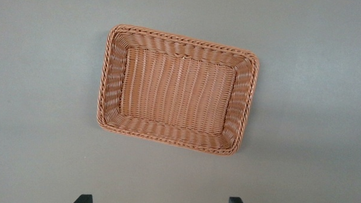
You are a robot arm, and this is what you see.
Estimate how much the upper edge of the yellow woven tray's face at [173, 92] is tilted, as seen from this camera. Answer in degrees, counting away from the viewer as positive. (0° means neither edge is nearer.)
-3
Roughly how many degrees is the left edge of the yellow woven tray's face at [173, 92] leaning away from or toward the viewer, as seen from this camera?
3° away
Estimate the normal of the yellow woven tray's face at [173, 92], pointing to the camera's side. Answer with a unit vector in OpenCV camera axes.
(-0.02, 0.08, -1.00)
